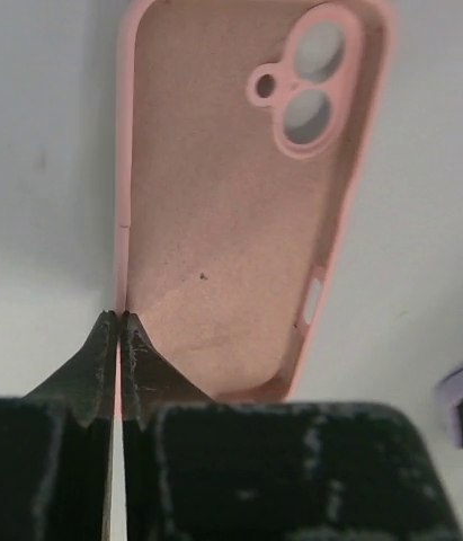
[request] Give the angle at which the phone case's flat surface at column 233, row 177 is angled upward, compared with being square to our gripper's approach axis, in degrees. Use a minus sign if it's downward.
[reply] 20
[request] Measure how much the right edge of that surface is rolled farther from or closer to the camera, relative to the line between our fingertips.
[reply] farther from the camera by 12°
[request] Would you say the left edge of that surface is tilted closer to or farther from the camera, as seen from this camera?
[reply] closer to the camera
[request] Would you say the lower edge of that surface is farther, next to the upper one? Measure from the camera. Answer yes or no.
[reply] yes
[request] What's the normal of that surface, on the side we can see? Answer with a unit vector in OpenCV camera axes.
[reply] [0.41, 0.49, -0.77]
